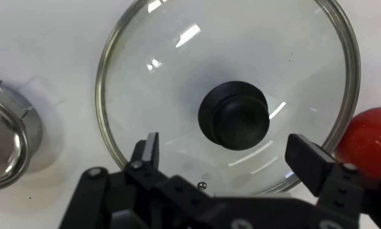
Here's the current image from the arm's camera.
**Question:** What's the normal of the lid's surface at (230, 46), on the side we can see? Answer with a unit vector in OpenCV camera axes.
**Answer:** (0.12, 0.34, -0.93)

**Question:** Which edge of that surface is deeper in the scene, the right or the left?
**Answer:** Right.

